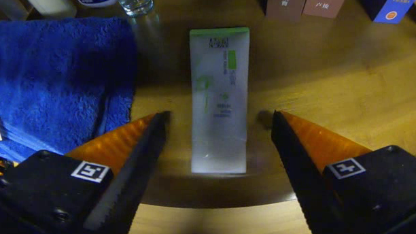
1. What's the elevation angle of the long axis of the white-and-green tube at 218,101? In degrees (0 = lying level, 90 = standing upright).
0 degrees.
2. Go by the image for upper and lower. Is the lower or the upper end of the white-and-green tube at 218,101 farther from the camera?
Upper.
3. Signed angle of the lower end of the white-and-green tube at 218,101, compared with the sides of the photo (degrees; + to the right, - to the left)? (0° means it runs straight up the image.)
0
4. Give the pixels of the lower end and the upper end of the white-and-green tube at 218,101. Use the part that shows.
218,175 and 218,27
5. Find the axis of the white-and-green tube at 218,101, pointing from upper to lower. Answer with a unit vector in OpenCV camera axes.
x=-0.02, y=0.99, z=-0.16
